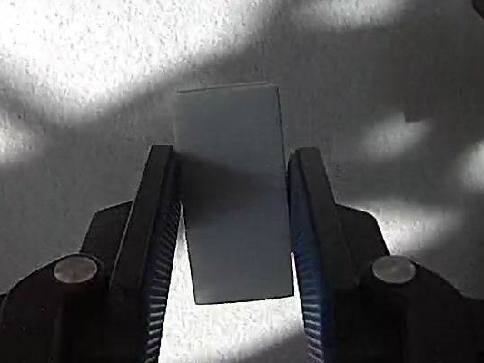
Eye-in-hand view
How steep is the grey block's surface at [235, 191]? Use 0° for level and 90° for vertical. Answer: 13 degrees.
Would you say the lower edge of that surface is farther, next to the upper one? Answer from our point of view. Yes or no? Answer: Yes.
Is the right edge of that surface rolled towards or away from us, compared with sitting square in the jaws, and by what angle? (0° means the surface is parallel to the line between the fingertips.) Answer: 0 degrees.
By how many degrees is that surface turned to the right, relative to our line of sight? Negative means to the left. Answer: 1
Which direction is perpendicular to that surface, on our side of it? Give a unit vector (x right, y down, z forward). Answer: [0.03, 0.20, -0.98]
